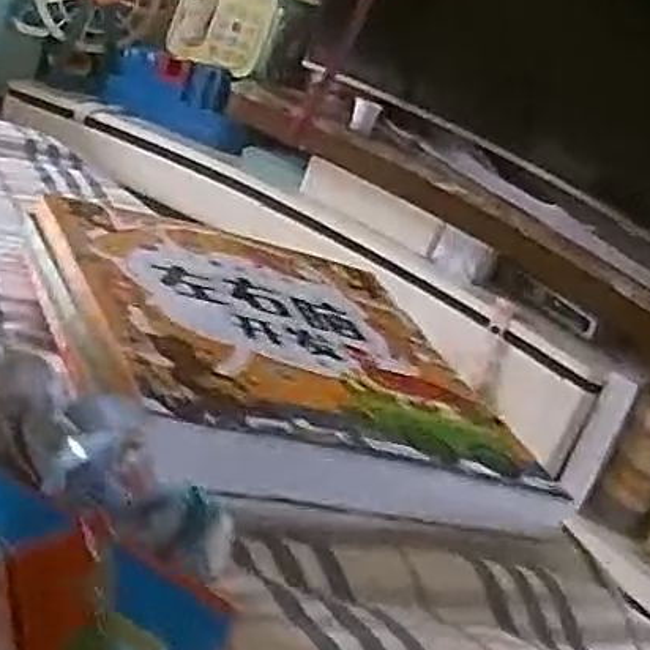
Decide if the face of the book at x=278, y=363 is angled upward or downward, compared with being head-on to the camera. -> upward
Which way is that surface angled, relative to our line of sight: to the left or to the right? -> to the right
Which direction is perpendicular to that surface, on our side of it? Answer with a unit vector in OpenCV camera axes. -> (0.40, -0.86, -0.31)
